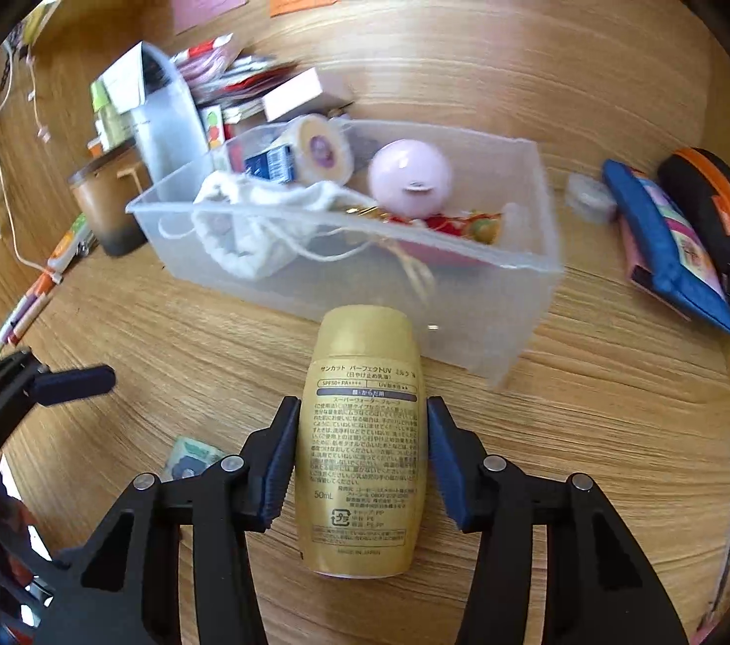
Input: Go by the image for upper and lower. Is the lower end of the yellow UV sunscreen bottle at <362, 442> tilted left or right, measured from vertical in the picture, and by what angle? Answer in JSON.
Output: {"direction": "left", "degrees": 2}
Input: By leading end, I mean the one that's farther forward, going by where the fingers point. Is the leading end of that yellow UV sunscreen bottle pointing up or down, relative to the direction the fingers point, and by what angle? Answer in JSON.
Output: {"direction": "up", "degrees": 47}
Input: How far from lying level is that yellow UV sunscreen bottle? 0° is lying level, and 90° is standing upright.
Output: 10 degrees
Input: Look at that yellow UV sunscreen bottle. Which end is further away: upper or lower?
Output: upper
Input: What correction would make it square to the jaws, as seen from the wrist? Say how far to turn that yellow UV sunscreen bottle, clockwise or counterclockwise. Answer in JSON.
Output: {"turn": "counterclockwise", "degrees": 2}
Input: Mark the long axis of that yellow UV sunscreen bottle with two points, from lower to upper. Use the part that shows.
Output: <358, 577> and <366, 305>
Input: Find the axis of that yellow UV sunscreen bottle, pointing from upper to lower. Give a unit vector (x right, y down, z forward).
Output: (-0.02, 0.87, -0.50)
